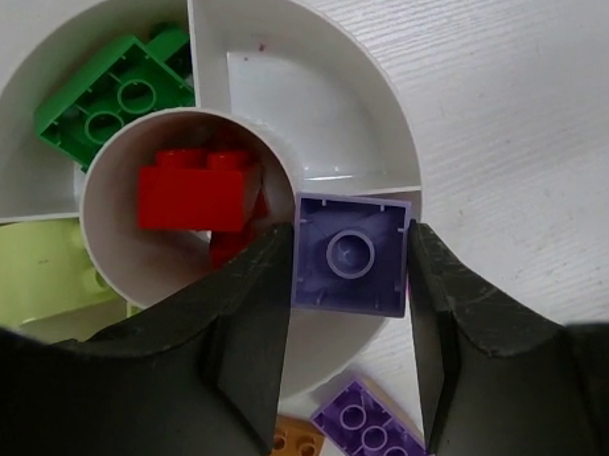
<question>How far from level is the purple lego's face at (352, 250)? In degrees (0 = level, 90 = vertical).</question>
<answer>11 degrees</answer>
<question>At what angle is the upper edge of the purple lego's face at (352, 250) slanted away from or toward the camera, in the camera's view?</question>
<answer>6 degrees toward</answer>
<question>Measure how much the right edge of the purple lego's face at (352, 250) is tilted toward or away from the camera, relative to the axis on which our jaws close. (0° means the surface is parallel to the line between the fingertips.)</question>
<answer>2 degrees toward</answer>
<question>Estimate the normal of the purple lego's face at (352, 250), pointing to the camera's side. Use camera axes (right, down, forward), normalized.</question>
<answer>[-0.16, 0.05, -0.99]</answer>
